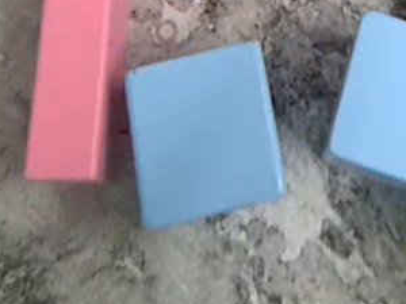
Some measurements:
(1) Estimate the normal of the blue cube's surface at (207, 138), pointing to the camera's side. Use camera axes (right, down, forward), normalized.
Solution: (-0.01, -0.04, -1.00)
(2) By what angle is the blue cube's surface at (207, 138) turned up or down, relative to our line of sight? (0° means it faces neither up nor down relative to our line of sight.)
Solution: Up by 3 deg
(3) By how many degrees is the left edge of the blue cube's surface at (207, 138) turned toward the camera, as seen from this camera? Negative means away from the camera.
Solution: 0
